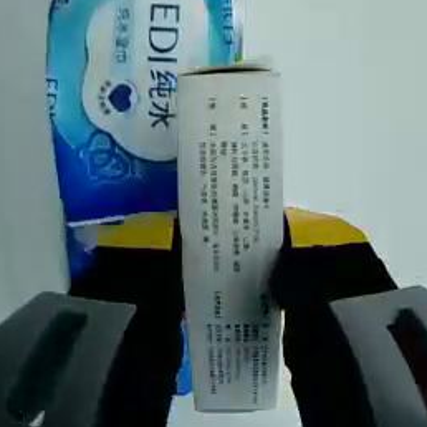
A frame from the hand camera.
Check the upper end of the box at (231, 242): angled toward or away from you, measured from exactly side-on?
toward
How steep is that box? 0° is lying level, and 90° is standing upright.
0 degrees
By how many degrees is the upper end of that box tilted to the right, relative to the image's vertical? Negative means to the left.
2
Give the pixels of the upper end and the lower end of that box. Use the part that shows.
(237, 66) and (223, 412)
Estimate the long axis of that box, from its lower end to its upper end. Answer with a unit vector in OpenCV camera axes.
x=0.03, y=-0.96, z=-0.26
